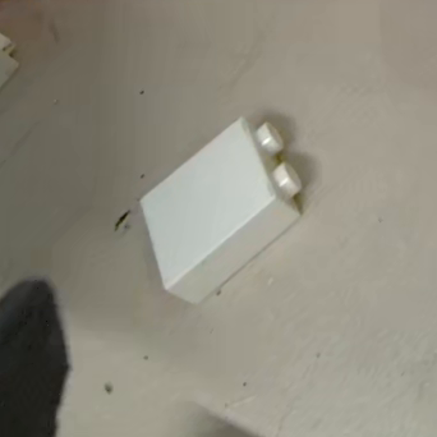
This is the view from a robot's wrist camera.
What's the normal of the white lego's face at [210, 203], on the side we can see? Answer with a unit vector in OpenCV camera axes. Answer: x=-0.56, y=-0.34, z=-0.75
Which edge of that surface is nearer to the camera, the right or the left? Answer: right
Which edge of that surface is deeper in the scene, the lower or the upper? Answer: upper
